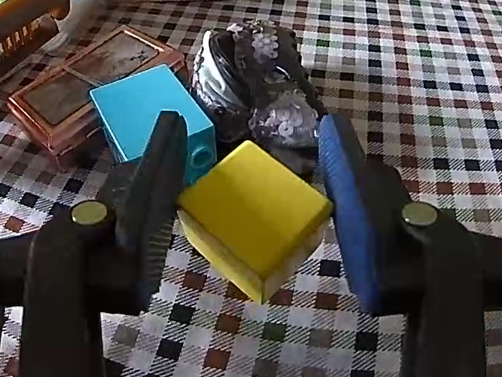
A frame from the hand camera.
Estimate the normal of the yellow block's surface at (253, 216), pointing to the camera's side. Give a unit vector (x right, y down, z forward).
x=0.00, y=-0.43, z=-0.90
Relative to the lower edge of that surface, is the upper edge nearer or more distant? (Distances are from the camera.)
more distant
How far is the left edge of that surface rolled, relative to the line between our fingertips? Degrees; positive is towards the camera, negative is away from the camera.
0
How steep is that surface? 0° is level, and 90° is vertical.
10°
